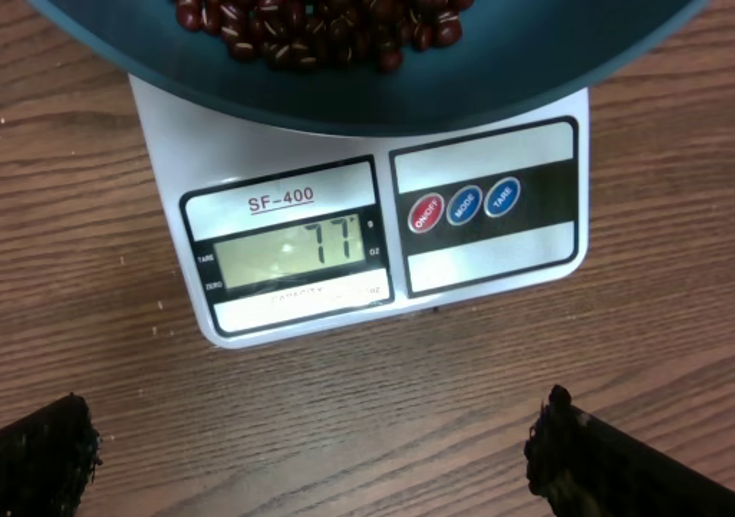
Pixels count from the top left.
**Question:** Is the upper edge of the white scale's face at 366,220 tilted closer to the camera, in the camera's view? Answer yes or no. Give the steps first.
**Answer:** Normal (right, down, forward): [0.18, 0.30, -0.94]
Result: Yes.

